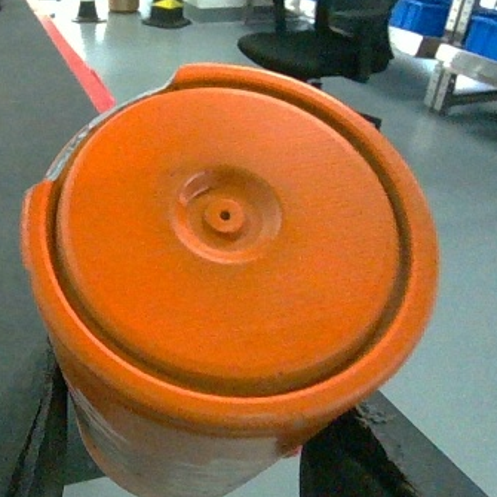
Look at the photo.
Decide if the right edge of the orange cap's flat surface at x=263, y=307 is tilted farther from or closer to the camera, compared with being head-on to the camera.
Farther
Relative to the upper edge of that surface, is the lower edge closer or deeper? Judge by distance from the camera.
Closer
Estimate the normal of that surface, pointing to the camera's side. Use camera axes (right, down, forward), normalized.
(0.20, -0.28, -0.94)
